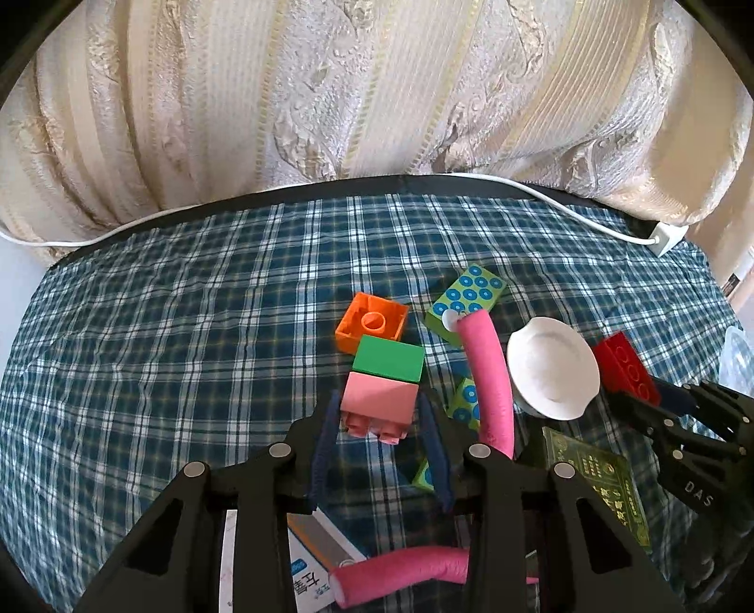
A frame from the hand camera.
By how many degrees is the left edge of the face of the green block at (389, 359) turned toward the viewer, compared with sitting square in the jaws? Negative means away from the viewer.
-5
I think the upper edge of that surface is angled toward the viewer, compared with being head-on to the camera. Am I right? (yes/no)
No.
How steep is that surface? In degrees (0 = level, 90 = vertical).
7°.
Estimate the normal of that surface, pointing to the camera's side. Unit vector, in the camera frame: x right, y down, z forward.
x=-0.08, y=-0.68, z=-0.73
